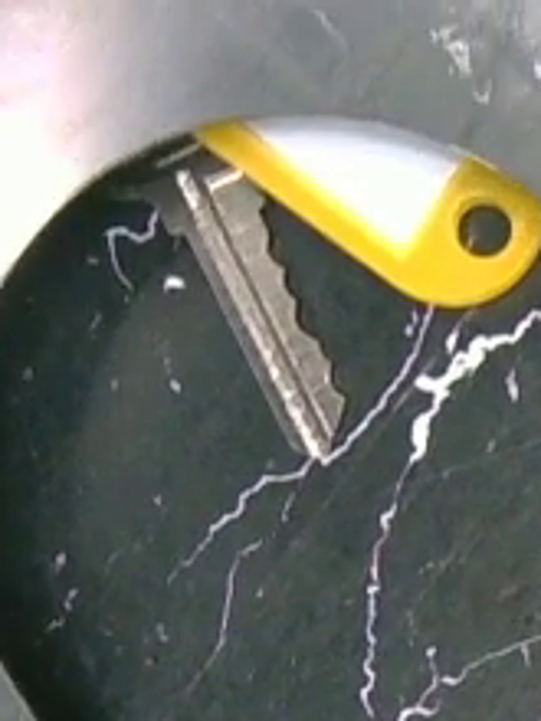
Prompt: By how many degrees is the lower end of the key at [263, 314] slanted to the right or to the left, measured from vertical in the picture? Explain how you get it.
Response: Ends: lower [330, 457]; upper [188, 156]
Result: To the right by 25 deg.

